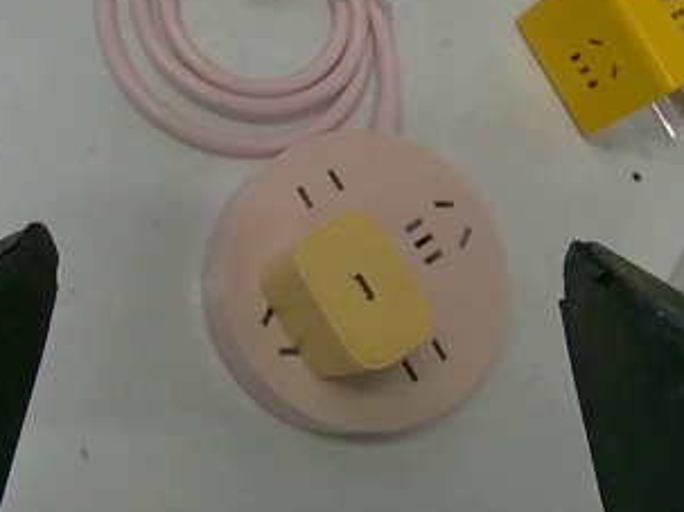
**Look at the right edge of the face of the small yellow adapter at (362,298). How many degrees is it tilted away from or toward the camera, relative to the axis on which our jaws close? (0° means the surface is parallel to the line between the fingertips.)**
19 degrees away from the camera

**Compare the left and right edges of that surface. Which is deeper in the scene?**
The right edge

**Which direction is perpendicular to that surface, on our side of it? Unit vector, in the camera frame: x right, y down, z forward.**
x=0.33, y=-0.17, z=-0.93

